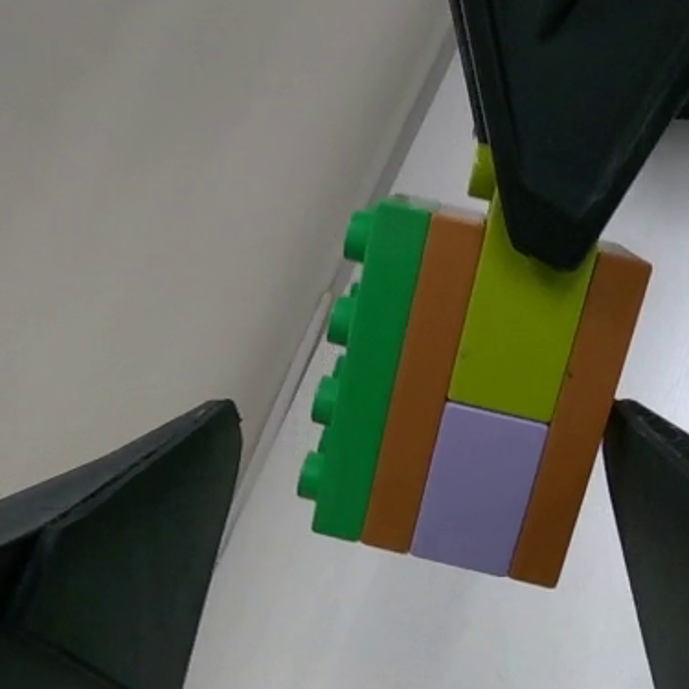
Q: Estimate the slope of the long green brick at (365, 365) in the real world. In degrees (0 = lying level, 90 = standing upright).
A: 25°.
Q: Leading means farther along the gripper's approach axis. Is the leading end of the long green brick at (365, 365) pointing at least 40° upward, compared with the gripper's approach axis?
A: Yes.
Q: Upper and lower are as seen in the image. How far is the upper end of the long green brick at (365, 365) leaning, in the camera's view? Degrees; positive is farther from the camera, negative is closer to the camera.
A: -16
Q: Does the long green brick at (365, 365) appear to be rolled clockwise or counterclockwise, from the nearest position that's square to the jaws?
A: CW.
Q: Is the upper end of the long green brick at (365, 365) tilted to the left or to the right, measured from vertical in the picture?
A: Right.
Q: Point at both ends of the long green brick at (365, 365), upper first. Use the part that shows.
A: (400, 198) and (329, 536)
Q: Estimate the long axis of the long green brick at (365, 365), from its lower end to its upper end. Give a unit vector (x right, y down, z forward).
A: (0.19, -0.95, -0.24)
